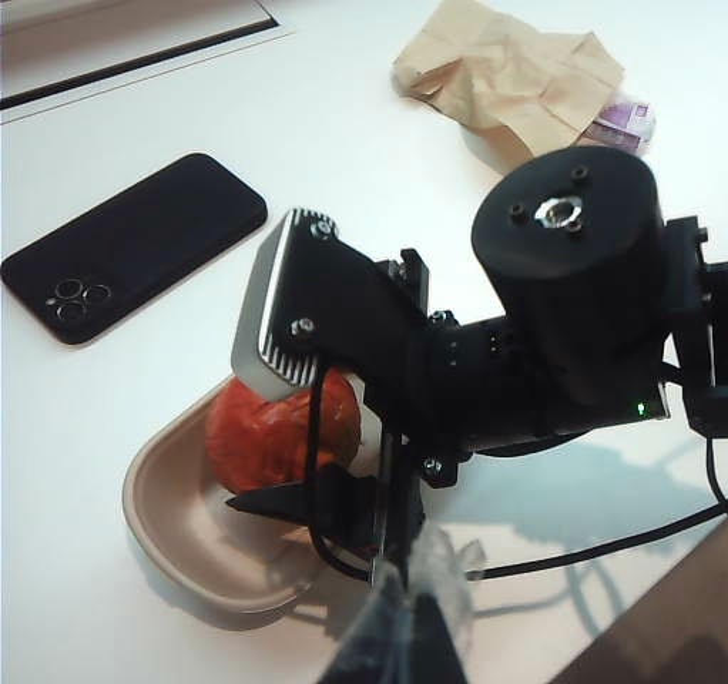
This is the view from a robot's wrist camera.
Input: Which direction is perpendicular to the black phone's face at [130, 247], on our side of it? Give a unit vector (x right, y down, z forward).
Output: x=0.01, y=-0.51, z=-0.86
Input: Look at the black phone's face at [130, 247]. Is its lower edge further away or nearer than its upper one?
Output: nearer
